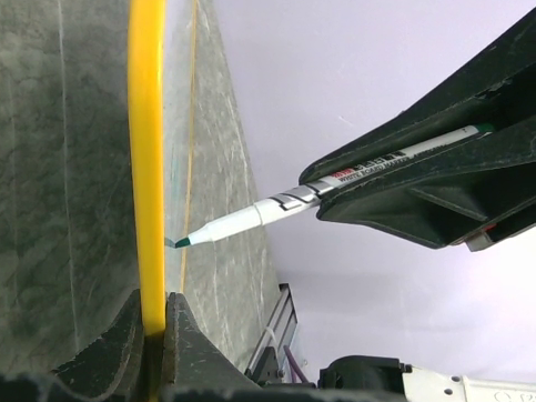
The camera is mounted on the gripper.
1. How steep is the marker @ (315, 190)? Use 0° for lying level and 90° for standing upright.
64 deg
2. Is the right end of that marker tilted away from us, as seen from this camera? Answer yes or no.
yes
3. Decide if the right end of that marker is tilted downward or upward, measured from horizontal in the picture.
upward
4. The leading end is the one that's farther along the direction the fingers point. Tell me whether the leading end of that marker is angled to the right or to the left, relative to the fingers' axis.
to the right
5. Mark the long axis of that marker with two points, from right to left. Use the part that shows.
(489, 119) and (176, 248)
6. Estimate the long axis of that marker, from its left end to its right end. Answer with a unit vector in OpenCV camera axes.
x=0.91, y=-0.37, z=0.19
